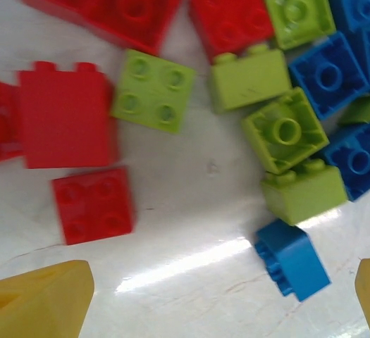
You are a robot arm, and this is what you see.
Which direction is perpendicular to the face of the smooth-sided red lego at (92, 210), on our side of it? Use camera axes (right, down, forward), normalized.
(0.02, 0.07, -1.00)

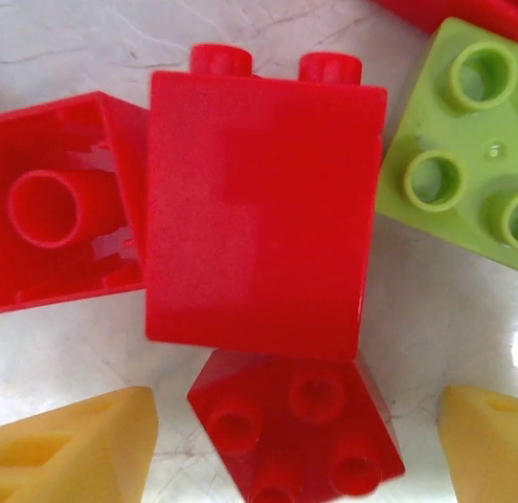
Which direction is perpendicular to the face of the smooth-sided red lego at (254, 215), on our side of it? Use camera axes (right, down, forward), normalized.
(-0.14, 0.18, -0.97)

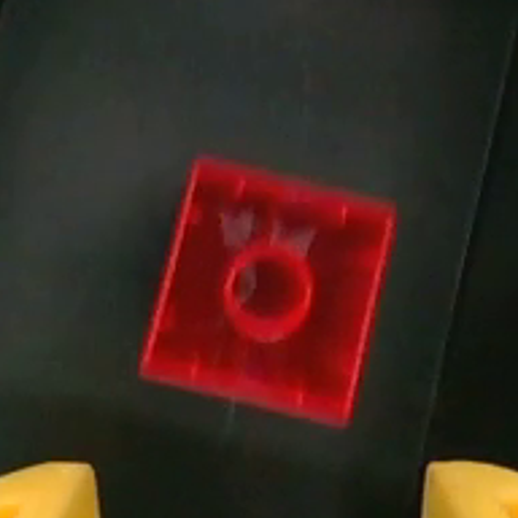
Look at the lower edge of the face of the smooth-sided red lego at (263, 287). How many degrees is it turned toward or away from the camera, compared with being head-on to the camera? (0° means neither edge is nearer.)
1° away from the camera

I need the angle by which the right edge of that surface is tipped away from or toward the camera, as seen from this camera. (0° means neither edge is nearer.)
4° away from the camera

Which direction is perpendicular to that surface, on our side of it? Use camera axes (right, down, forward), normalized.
(0.07, 0.00, -1.00)

